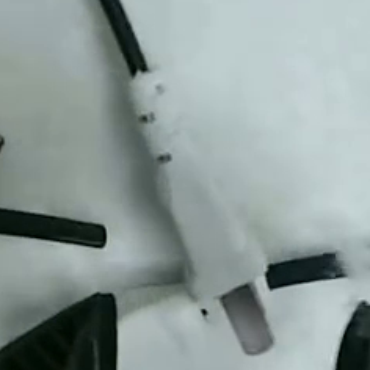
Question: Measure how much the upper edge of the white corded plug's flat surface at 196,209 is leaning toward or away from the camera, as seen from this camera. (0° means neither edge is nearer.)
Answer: Toward by 28°.

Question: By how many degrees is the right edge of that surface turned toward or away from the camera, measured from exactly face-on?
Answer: 0°.

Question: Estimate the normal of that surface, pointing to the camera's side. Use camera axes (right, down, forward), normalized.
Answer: [-0.01, 0.44, -0.90]

